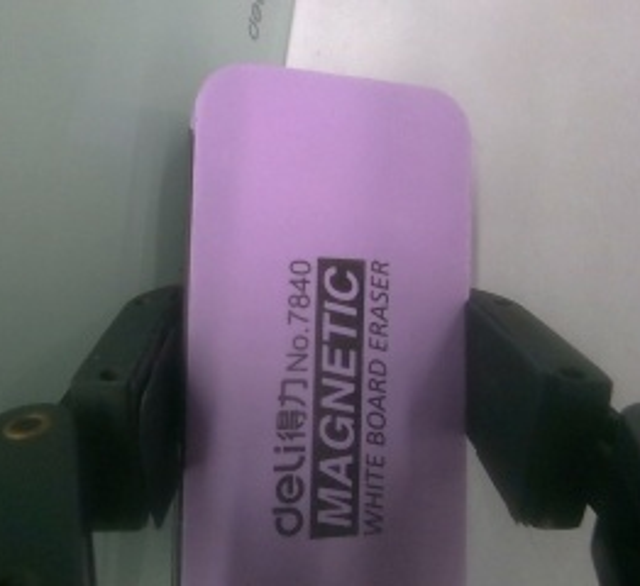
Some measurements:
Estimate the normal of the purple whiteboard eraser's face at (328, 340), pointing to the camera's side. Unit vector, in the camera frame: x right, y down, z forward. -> (0.29, -0.06, -0.96)
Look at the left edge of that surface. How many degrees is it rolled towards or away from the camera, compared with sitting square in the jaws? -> 11 degrees towards the camera.
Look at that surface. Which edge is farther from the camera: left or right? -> The right edge.
